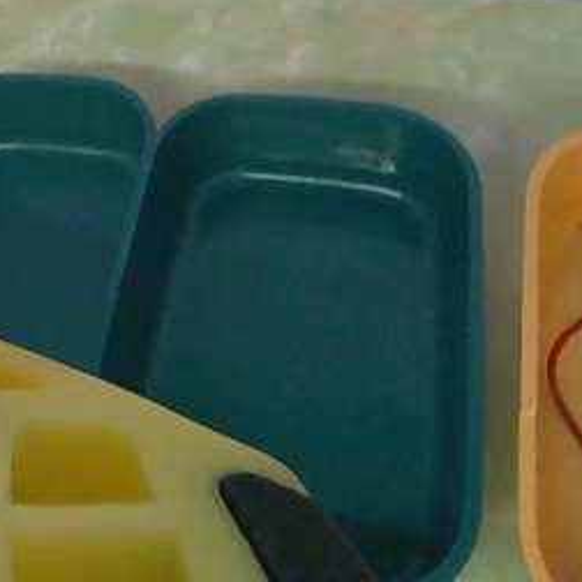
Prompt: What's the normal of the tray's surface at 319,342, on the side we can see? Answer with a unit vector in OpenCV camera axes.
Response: (-0.07, -0.45, -0.89)

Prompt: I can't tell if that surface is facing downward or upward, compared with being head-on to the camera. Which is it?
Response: Upward

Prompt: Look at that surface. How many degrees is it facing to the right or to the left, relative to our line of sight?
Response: 3 degrees to the left

